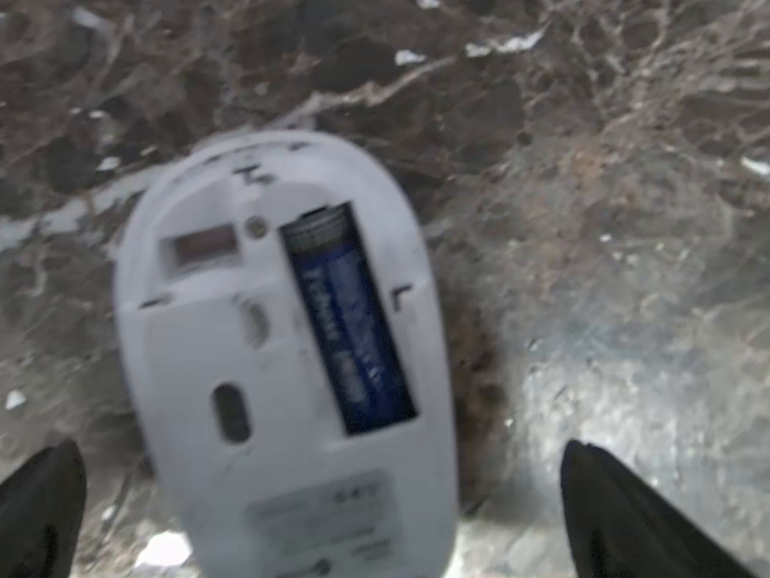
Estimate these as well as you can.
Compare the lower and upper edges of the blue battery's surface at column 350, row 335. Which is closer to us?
The upper edge
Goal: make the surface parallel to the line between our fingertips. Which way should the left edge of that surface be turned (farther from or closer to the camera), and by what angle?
Turn it 2° farther from the camera
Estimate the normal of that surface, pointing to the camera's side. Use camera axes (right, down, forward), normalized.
x=0.16, y=0.20, z=-0.97
